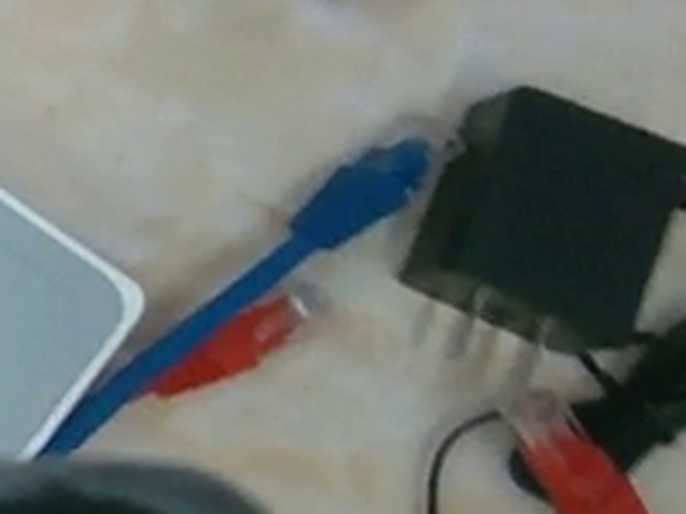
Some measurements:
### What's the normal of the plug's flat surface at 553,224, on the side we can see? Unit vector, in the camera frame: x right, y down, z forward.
[0.39, -0.10, -0.92]

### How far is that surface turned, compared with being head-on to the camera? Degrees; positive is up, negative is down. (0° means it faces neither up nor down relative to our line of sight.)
8

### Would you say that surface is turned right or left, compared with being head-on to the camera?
right

